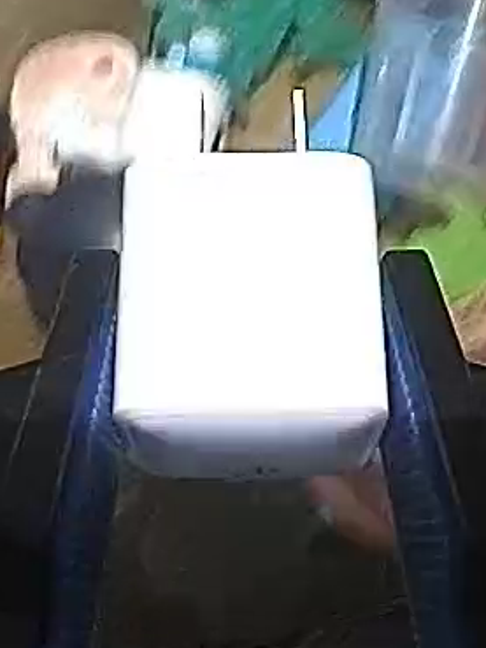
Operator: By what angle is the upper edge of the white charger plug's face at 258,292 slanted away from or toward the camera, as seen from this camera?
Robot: 27 degrees away from the camera.
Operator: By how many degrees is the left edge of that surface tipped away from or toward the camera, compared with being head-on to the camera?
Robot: 3 degrees away from the camera.
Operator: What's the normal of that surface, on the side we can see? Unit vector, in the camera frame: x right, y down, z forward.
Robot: x=-0.05, y=-0.43, z=-0.90
